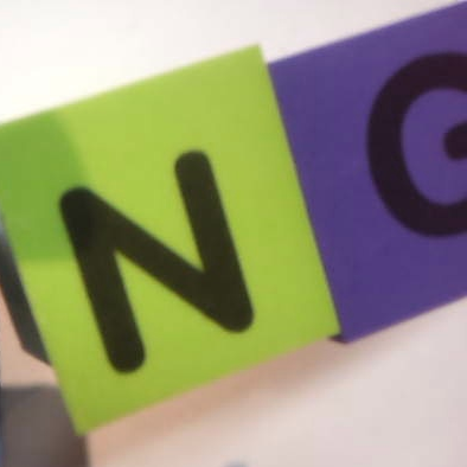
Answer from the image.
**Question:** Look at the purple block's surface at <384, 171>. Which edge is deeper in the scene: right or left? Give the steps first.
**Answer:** Normal (right, down, forward): x=0.40, y=-0.03, z=-0.91
Result: Right.

